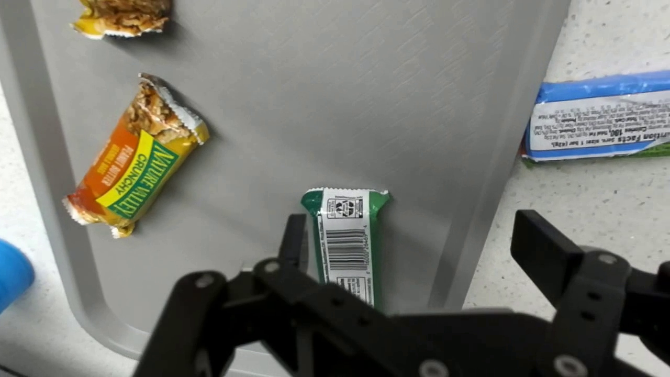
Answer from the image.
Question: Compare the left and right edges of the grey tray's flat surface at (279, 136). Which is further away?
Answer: left

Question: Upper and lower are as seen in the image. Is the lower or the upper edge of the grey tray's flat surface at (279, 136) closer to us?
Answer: upper

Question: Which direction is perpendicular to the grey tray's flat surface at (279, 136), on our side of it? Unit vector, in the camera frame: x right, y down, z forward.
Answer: [-0.13, 0.47, -0.87]

